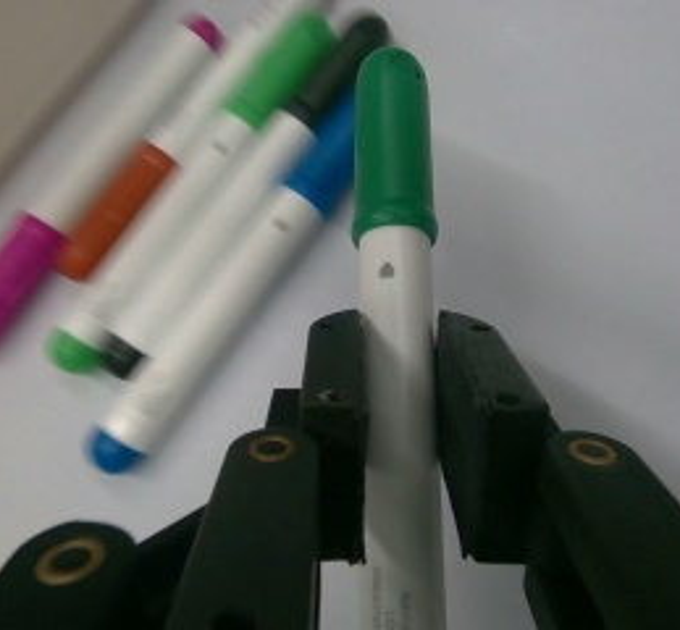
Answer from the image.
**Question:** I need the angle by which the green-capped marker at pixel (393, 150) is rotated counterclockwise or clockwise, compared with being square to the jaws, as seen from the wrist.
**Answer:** clockwise by 2 degrees

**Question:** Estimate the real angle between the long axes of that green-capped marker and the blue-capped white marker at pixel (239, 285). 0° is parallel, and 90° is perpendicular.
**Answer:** 33 degrees

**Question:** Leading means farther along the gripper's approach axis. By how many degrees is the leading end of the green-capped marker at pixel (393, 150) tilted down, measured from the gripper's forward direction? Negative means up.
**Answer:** -54

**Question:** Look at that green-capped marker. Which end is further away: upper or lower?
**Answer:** the upper end

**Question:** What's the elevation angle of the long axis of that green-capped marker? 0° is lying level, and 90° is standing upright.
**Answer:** 2 degrees

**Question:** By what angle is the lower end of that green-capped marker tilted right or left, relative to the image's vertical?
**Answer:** 0 degrees

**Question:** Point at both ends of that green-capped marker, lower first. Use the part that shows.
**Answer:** (393, 244) and (394, 48)

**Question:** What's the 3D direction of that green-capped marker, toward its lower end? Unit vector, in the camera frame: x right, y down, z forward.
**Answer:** (-0.03, 0.95, -0.31)

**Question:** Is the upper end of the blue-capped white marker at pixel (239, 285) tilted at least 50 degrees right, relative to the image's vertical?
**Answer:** no

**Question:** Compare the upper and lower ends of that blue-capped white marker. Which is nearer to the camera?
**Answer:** the lower end

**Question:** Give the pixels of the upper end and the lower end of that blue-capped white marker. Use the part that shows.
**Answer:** (372, 111) and (101, 468)

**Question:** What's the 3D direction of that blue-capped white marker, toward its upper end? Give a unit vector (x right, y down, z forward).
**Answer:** (0.57, -0.80, 0.19)

